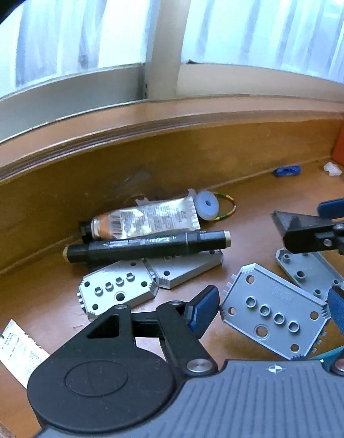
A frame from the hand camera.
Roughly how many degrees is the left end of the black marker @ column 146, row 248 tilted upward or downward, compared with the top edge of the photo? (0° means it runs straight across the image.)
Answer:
downward by 6 deg
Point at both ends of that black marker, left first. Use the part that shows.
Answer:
column 63, row 256 and column 230, row 238
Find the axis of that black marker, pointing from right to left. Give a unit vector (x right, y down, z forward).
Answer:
(-0.99, 0.10, 0.05)
